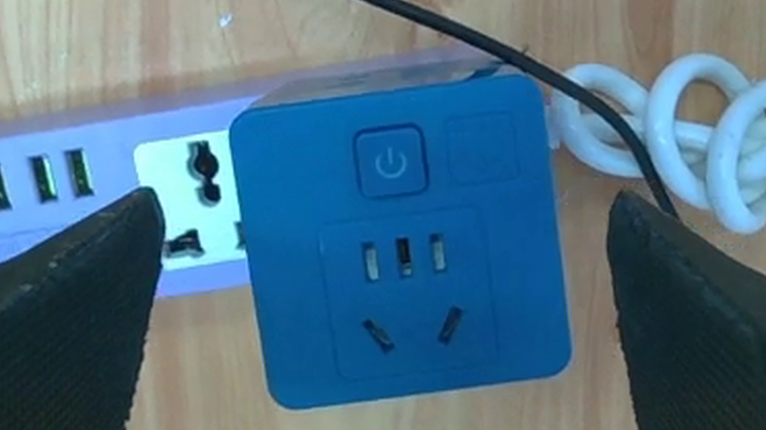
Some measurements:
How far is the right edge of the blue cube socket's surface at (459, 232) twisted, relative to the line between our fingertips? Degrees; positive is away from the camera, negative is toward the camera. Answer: 1
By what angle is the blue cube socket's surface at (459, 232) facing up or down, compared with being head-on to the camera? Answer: 14° down
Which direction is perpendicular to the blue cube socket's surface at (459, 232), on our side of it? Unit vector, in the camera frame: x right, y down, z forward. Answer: x=-0.03, y=0.23, z=-0.97
